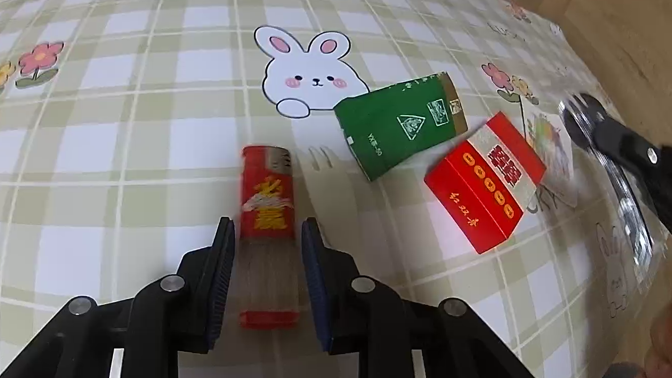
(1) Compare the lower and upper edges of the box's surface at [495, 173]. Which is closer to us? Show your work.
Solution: Normal (right, down, forward): [0.30, -0.45, -0.84]
Result: the lower edge
